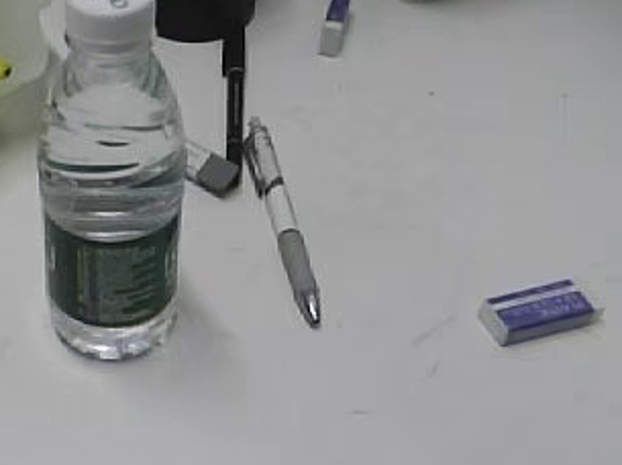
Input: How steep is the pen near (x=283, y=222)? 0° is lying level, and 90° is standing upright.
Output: 0 deg
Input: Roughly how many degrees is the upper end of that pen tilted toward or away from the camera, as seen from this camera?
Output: Away from the camera by 44 deg
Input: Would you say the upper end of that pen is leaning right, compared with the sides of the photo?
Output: No
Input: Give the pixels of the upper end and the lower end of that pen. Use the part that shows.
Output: (x=248, y=119) and (x=318, y=327)
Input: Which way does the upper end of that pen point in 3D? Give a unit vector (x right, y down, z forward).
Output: (-0.24, -0.69, 0.68)
